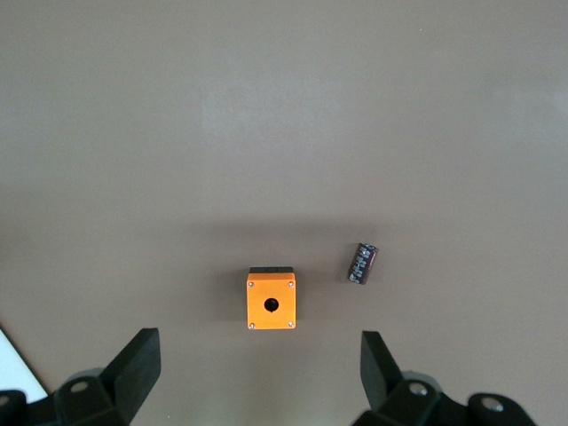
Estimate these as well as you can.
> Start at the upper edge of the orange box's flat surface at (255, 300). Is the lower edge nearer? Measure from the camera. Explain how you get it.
Normal (right, down, forward): x=0.04, y=0.15, z=-0.99
Result: Nope
